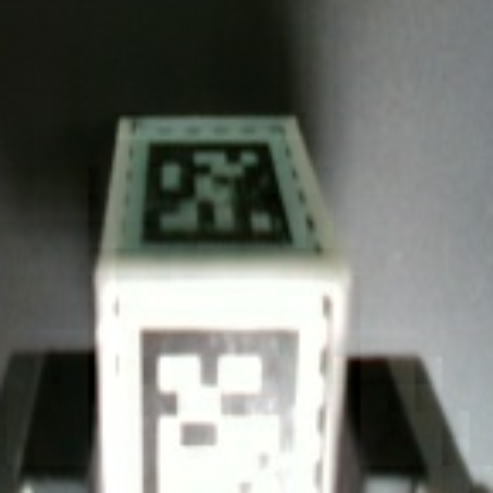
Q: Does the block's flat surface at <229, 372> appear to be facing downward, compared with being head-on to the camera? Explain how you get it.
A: Normal (right, down, forward): [0.13, 0.45, -0.88]
Result: Yes.
